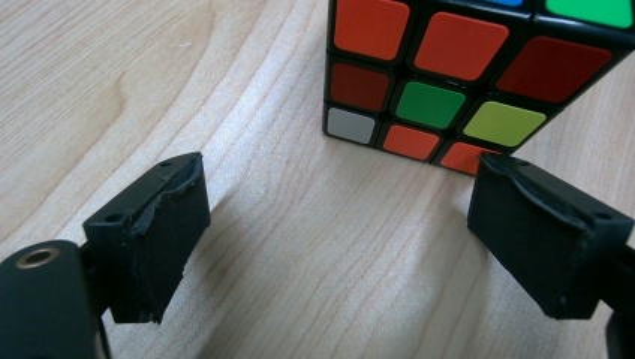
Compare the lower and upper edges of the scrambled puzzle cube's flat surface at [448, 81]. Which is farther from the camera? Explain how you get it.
Normal (right, down, forward): [-0.27, 0.84, -0.46]
Result: lower

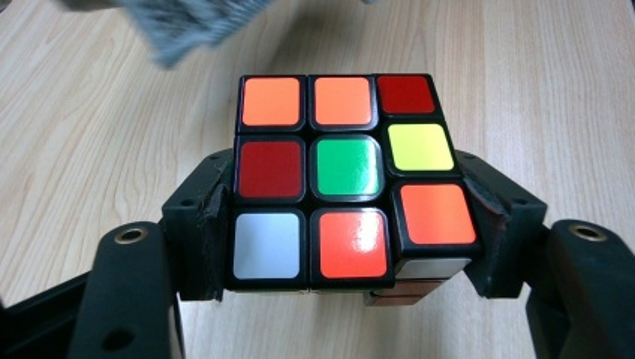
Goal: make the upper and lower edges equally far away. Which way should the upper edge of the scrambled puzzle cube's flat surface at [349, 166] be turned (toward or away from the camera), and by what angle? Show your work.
Normal (right, down, forward): [-0.02, -0.42, -0.91]
Result: turn it 27° toward the camera

